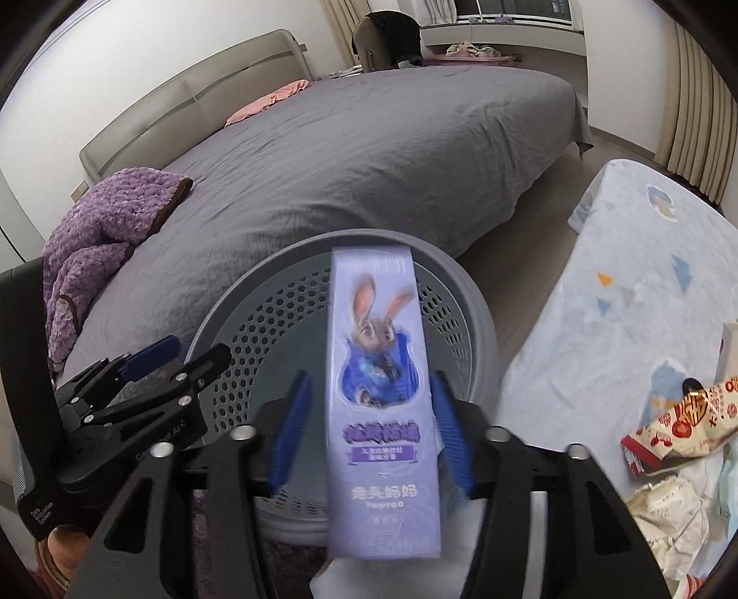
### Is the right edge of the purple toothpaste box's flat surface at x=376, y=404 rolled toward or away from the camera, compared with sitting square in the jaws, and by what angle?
toward by 5 degrees

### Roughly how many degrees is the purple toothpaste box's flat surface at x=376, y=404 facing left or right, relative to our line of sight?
left by 4 degrees

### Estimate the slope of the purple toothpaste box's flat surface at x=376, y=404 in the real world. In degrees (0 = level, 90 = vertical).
9 degrees

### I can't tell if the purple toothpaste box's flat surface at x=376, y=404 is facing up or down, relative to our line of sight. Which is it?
up

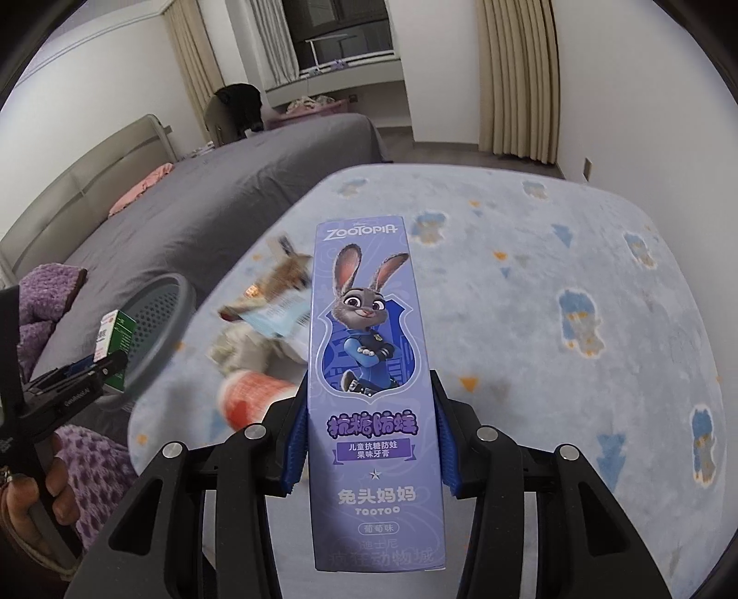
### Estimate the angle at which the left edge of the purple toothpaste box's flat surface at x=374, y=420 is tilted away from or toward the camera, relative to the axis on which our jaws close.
away by 4 degrees

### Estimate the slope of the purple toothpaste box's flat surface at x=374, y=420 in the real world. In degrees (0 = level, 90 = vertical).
14 degrees

